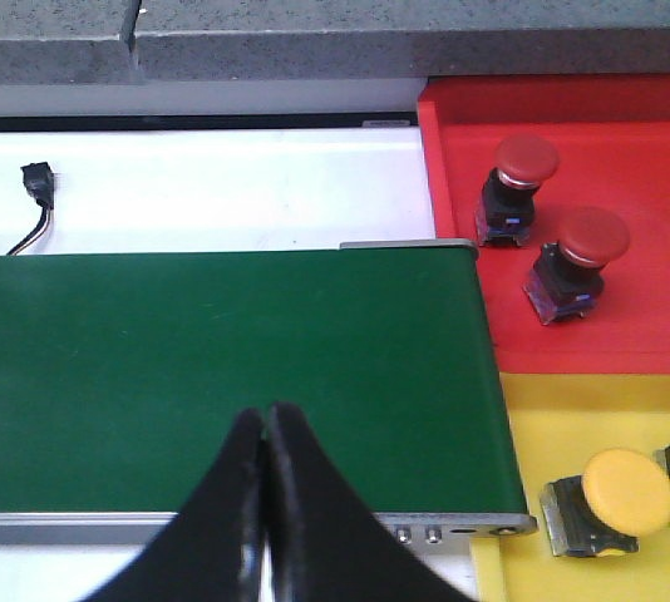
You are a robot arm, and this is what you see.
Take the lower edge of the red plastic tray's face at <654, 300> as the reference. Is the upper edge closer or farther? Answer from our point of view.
farther
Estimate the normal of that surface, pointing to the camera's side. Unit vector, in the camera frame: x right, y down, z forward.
x=0.04, y=-0.52, z=-0.85
